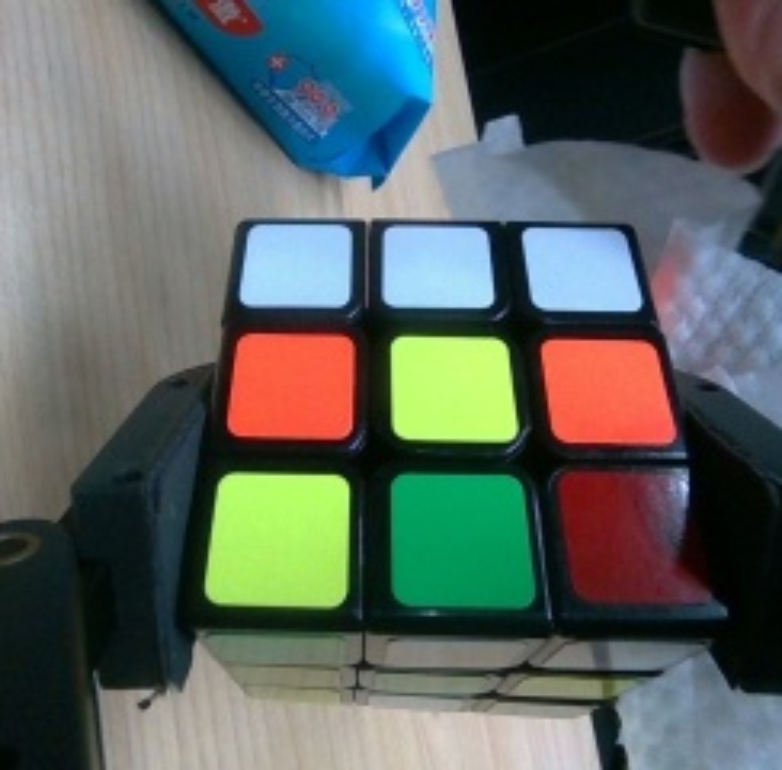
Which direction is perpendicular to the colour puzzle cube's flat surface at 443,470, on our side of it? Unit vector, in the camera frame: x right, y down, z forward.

[0.02, -0.47, -0.88]

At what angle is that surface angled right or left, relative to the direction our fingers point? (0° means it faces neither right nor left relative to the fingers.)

Left by 2 degrees

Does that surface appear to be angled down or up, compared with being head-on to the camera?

Up

